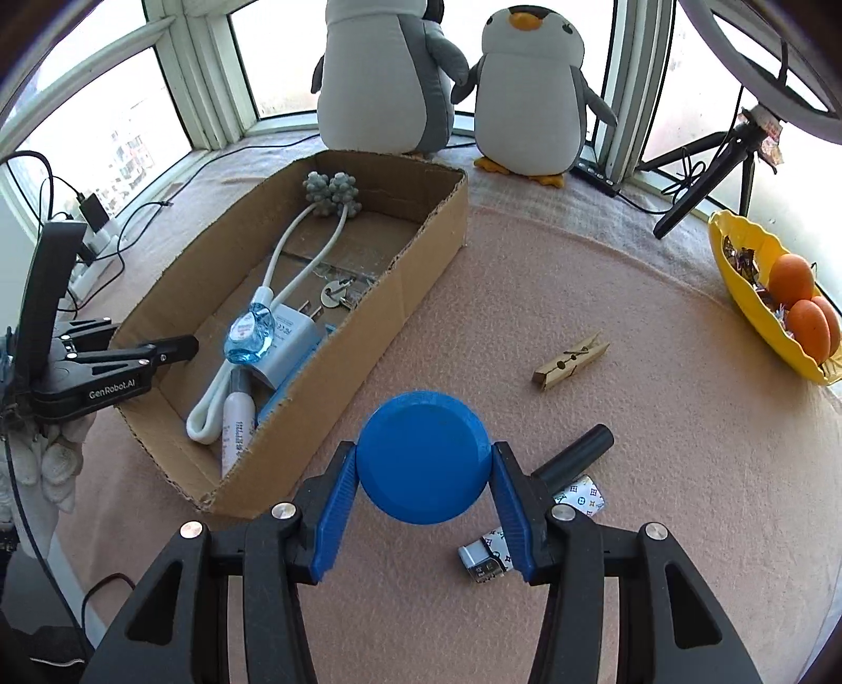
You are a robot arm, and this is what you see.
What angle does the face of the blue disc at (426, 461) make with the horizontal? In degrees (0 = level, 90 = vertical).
21°
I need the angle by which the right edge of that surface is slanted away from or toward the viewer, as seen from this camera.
0°
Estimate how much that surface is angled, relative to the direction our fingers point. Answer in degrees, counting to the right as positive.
-1
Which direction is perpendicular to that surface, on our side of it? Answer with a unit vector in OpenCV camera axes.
x=-0.02, y=-0.19, z=-0.98
